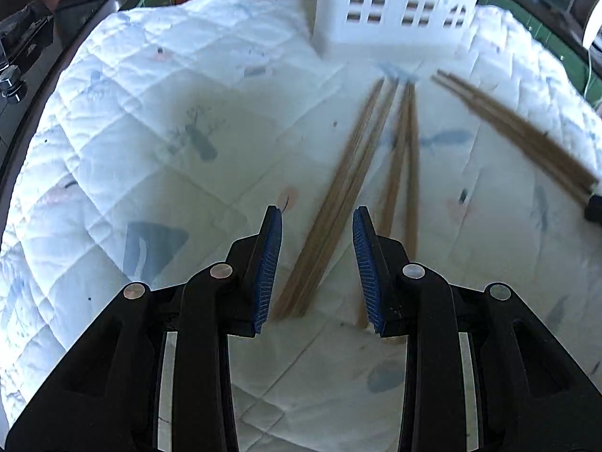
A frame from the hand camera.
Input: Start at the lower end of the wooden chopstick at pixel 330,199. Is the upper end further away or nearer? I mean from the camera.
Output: further away
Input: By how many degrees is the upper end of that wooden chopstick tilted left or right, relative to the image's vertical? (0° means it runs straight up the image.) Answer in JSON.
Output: {"direction": "right", "degrees": 23}
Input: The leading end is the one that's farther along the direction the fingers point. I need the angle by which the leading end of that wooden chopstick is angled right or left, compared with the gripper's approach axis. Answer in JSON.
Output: {"direction": "right", "degrees": 25}
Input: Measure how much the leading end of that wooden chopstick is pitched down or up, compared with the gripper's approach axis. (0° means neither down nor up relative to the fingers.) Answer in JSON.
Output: {"direction": "up", "degrees": 31}
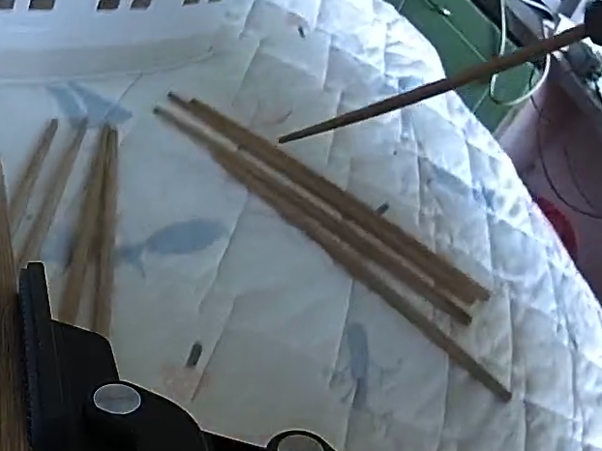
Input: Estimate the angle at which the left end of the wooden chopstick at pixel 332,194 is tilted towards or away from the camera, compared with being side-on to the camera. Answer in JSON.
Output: {"direction": "towards", "degrees": 12}
